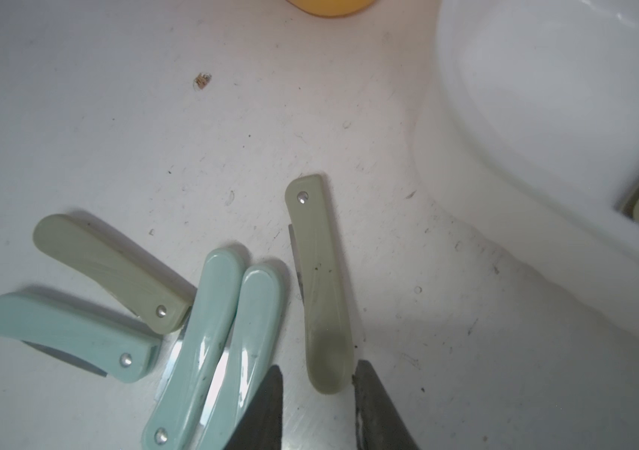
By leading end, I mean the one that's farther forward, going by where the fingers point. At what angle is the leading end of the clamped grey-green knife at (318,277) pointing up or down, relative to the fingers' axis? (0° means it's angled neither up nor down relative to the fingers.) Up by 49°
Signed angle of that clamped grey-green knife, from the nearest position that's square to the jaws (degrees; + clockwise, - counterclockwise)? -12
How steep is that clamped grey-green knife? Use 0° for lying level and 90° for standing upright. 3°
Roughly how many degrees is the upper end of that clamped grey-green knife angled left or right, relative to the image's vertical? Left by 9°
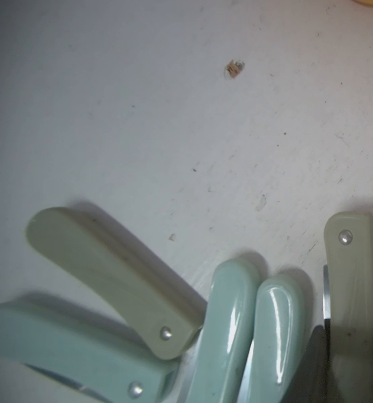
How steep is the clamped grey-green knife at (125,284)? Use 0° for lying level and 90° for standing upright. 2°
